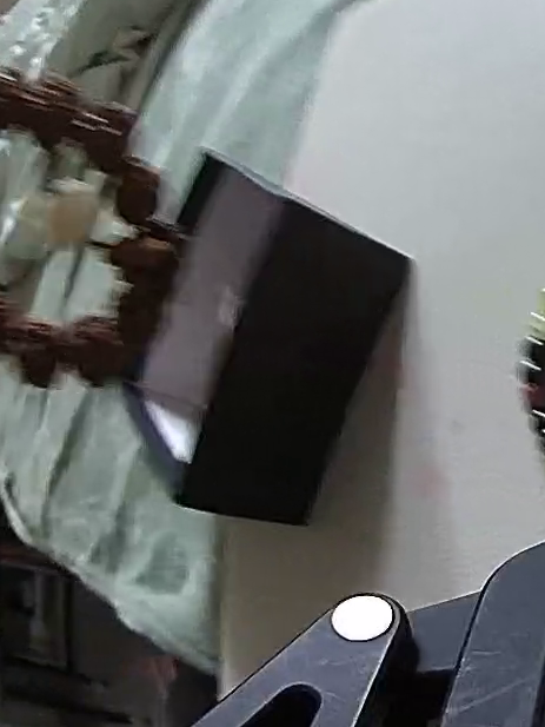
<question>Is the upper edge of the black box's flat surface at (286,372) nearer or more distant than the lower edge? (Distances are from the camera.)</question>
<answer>nearer</answer>
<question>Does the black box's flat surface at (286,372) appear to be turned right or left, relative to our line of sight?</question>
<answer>right</answer>
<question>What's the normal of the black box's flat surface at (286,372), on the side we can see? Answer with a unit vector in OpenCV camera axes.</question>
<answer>[0.41, 0.38, -0.83]</answer>
